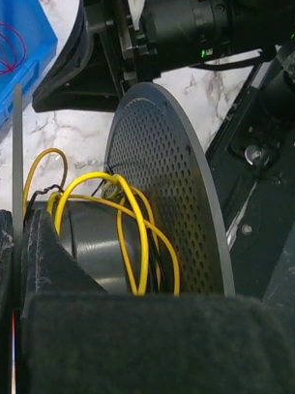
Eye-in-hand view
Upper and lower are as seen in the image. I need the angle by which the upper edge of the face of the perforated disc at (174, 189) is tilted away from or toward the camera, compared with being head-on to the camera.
2° away
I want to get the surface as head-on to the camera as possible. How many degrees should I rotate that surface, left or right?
turn it 64° right
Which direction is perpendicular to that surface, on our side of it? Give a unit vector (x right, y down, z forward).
(-0.92, -0.01, -0.39)
